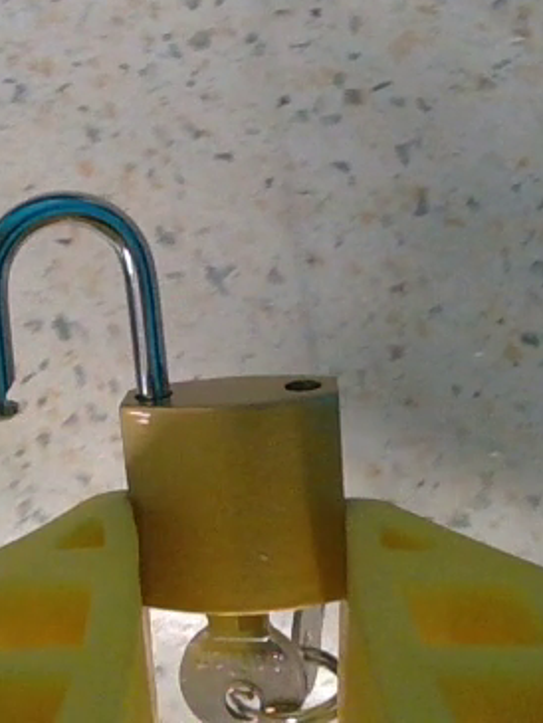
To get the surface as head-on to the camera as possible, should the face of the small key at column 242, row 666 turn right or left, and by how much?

turn it 7° right

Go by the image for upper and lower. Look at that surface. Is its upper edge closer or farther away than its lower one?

closer

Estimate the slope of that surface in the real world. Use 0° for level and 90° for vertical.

13°

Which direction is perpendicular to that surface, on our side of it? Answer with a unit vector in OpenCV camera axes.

x=-0.06, y=0.30, z=-0.95

